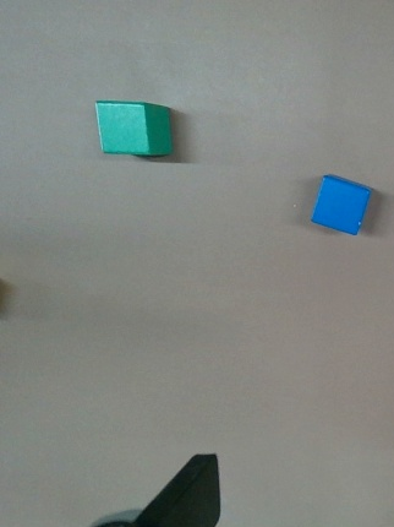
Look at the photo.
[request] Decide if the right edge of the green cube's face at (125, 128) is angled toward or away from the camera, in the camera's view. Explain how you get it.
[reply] Normal (right, down, forward): x=-0.34, y=0.24, z=-0.91
Result: Toward.
